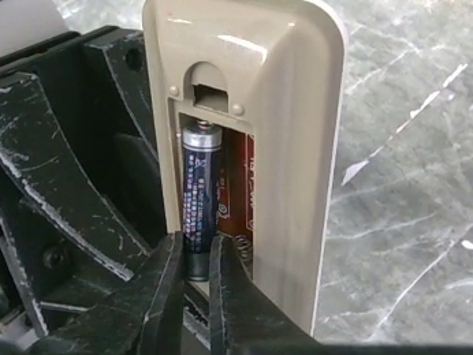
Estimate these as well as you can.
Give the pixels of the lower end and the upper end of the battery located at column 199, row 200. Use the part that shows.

column 195, row 280 and column 204, row 120

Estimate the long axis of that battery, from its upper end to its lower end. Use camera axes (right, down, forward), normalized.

[-0.08, 0.91, 0.40]

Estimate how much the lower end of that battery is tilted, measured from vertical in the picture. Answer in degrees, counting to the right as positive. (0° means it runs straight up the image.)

-3

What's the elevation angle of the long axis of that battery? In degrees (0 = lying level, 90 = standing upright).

13 degrees

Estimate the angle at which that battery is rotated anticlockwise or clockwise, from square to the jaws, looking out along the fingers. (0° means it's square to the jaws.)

4 degrees clockwise

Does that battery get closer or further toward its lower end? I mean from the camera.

further

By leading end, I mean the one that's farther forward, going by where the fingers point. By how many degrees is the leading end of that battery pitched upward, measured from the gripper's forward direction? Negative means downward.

64

